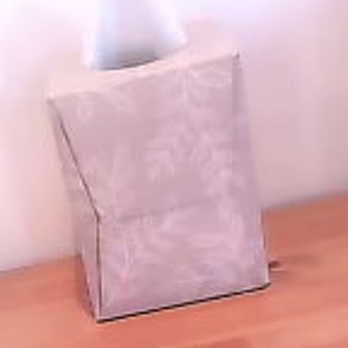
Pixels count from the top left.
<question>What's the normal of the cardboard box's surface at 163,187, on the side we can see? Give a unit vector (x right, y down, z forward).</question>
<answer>[0.08, 0.31, -0.95]</answer>
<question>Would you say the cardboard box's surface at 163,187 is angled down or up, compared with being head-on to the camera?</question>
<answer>Down.</answer>
